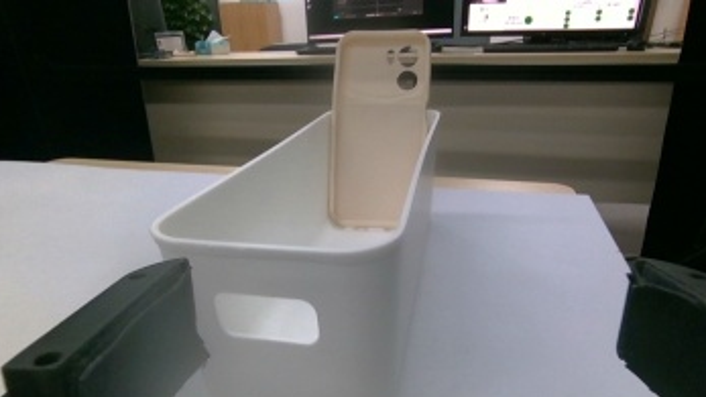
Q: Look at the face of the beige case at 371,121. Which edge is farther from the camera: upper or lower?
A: upper
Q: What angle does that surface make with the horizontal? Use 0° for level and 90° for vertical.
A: 64°
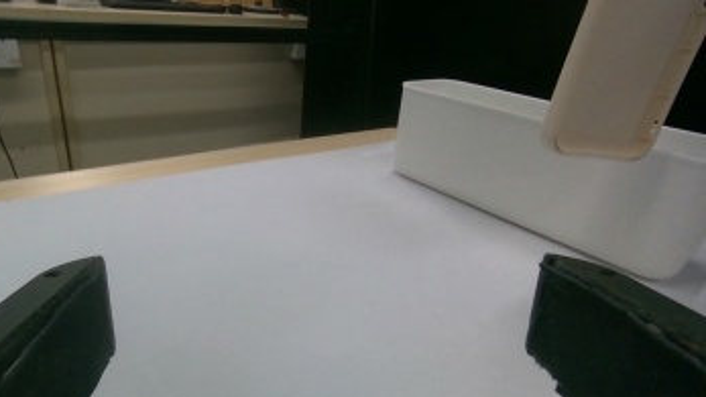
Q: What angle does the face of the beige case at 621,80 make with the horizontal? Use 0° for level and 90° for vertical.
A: 80°
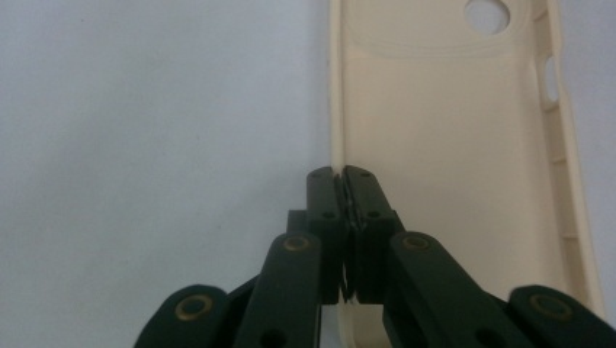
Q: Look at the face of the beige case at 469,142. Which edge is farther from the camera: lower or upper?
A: upper
